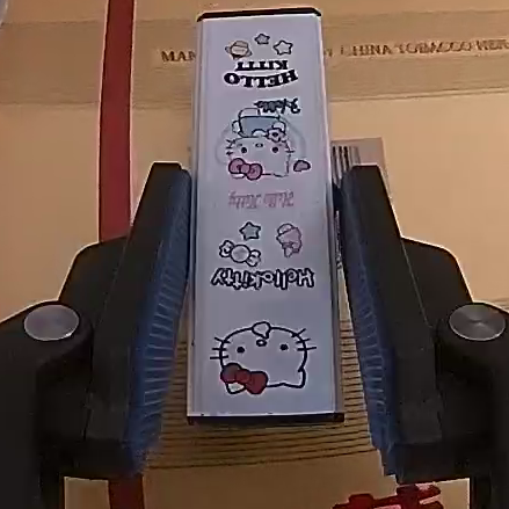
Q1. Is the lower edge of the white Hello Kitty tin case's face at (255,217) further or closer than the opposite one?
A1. Closer

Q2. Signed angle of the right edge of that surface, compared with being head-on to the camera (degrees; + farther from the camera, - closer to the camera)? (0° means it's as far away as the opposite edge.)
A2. -1

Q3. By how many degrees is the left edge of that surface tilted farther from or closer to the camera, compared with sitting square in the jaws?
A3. 1° farther

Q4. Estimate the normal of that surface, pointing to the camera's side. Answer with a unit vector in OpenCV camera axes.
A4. (-0.02, -0.24, -0.97)

